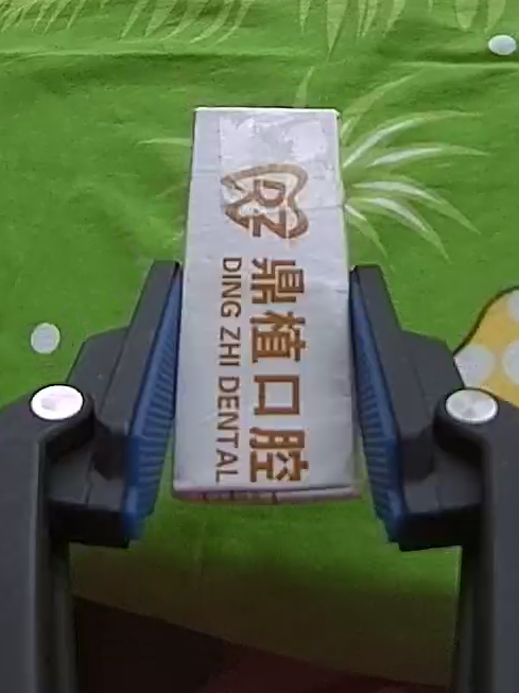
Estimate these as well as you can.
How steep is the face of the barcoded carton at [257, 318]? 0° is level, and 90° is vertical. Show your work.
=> Normal (right, down, forward): x=0.00, y=-0.28, z=-0.96
Up: x=-0.20, y=-0.40, z=-0.89
Result: 14°
